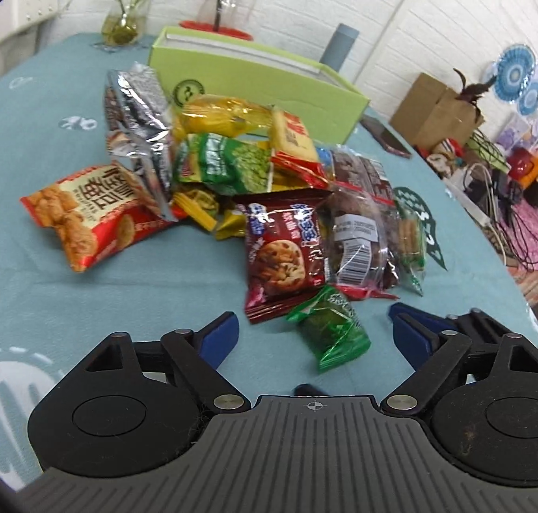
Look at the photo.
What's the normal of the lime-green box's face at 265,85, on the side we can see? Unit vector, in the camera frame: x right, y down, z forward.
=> (0.09, 0.77, -0.63)
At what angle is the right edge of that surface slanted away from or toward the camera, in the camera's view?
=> 3 degrees away
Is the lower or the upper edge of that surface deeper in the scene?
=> lower
